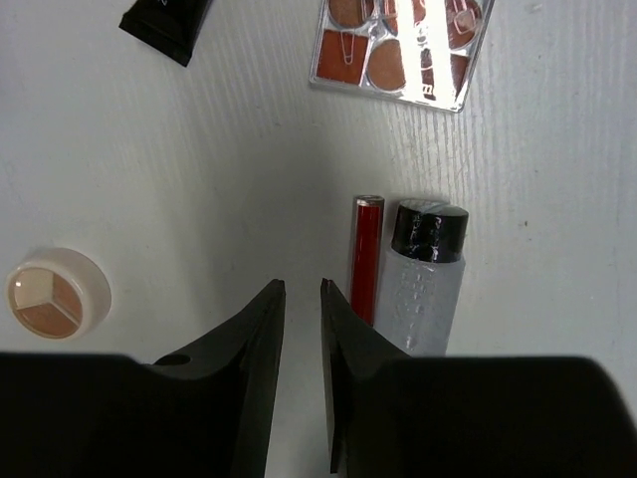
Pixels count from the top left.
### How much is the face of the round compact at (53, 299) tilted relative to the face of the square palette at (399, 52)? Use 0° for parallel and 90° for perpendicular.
5 deg

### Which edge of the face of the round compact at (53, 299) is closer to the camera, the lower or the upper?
upper

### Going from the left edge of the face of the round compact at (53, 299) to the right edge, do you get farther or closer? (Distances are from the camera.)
closer

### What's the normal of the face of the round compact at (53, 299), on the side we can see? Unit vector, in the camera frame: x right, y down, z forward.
[-0.15, 0.30, -0.94]

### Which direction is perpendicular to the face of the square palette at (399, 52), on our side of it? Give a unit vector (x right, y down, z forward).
[-0.08, 0.26, -0.96]

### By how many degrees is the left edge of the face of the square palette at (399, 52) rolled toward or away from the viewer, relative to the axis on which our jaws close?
away by 4 deg

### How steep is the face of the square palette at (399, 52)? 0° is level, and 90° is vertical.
3 deg

